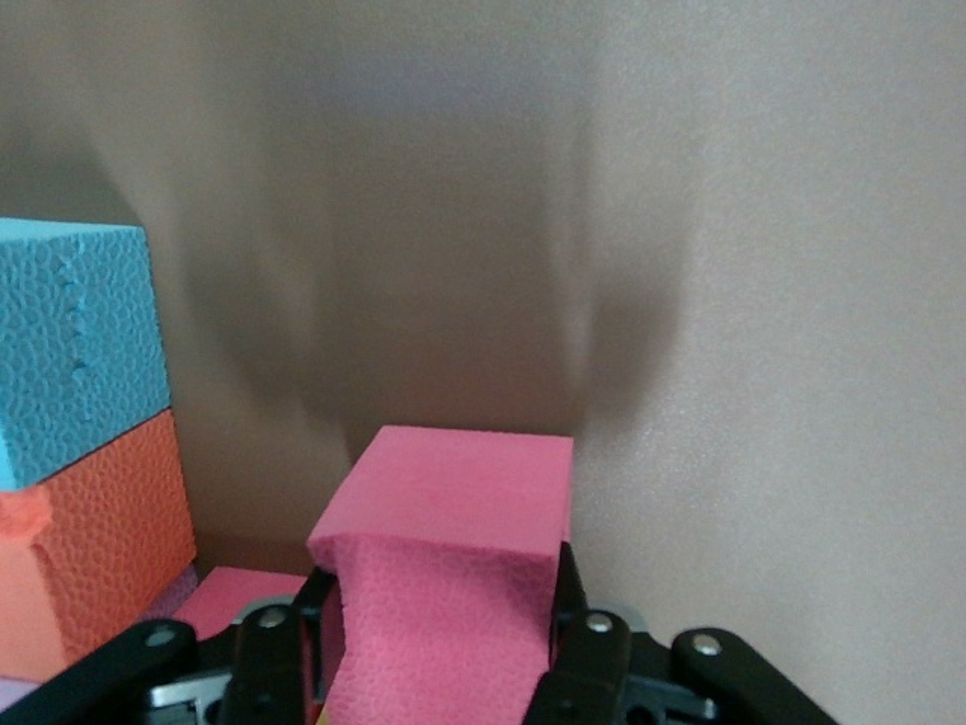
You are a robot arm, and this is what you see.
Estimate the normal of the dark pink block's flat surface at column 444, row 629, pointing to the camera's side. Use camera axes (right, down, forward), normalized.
x=-0.15, y=0.27, z=-0.95
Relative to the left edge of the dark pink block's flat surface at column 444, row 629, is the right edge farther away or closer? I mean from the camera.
closer
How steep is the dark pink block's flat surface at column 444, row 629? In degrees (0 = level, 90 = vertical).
2°
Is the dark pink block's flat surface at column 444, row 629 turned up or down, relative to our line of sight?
down
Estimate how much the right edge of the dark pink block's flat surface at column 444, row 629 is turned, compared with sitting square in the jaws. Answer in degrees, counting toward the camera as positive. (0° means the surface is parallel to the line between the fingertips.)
8
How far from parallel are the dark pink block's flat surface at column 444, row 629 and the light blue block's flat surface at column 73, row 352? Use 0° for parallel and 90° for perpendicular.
90°
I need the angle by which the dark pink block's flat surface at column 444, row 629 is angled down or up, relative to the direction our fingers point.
11° down
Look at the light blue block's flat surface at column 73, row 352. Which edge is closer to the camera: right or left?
the left edge
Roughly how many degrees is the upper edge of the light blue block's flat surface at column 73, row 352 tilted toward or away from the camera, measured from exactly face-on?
4° toward the camera
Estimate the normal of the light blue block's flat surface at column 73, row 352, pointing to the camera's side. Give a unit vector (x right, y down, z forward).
x=0.99, y=0.06, z=-0.14
